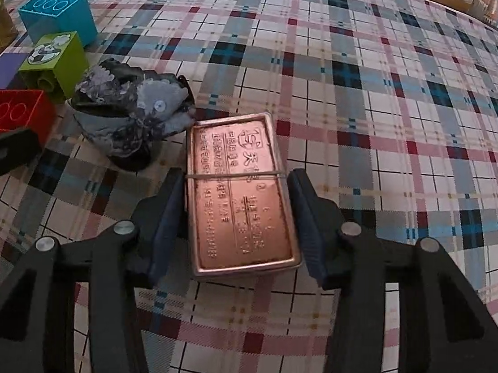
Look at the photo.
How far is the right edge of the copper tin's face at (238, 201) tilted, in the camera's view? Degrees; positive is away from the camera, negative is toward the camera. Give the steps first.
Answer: Normal (right, down, forward): (0.00, -0.42, -0.91)
Result: -2
